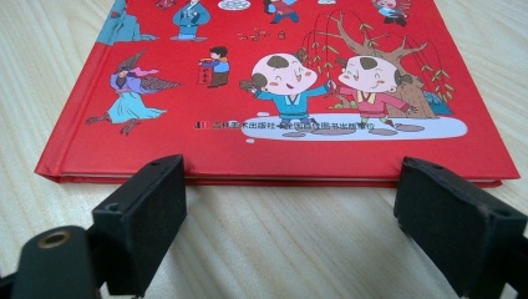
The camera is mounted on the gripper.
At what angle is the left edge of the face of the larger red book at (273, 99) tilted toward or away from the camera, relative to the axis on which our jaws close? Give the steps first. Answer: Normal (right, down, forward): x=0.00, y=-0.48, z=-0.88
Line between the fingertips: x=1.00, y=0.01, z=0.01
Result: 1° away.
